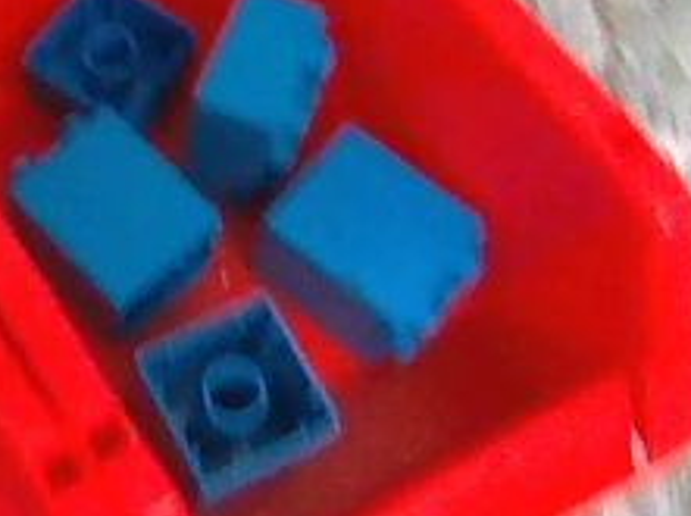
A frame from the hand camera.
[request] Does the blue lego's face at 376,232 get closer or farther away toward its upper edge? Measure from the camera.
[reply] farther away
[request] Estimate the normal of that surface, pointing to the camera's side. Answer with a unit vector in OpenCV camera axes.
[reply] x=0.19, y=-0.31, z=-0.93
